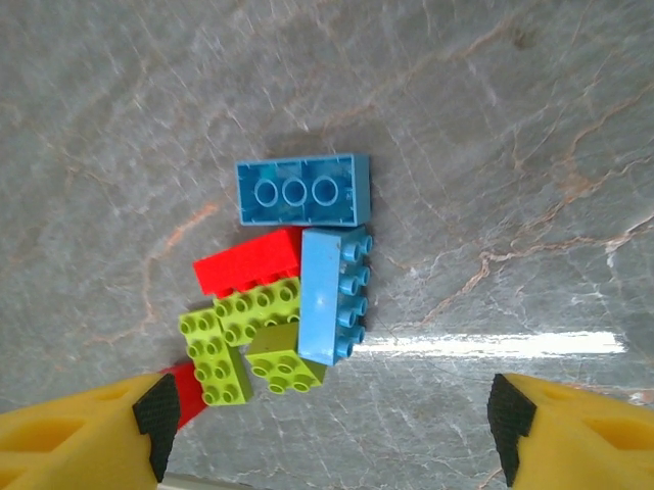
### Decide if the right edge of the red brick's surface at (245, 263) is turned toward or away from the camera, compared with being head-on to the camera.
Toward.

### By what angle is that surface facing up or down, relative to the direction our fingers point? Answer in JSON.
{"direction": "up", "degrees": 12}

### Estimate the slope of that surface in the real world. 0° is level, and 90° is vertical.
2°.

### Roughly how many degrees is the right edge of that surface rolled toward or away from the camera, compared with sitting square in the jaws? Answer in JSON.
{"direction": "toward", "degrees": 24}

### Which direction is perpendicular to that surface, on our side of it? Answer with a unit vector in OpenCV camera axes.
(-0.41, 0.23, -0.88)

